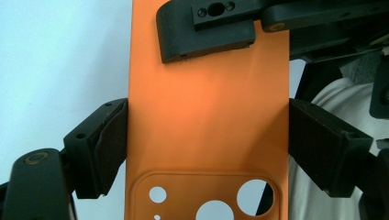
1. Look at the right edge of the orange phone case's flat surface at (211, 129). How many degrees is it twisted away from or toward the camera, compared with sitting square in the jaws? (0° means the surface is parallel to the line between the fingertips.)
Toward by 2°.
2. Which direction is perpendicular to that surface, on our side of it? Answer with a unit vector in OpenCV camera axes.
(-0.03, 0.04, -1.00)
